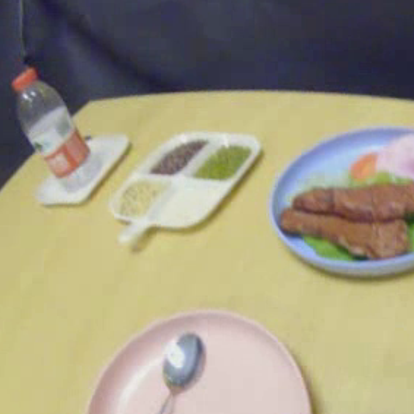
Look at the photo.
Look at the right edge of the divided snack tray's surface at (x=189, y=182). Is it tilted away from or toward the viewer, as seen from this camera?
Toward

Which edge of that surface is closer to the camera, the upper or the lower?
Lower

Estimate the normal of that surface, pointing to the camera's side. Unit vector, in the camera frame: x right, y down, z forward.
x=-0.33, y=-0.67, z=-0.66

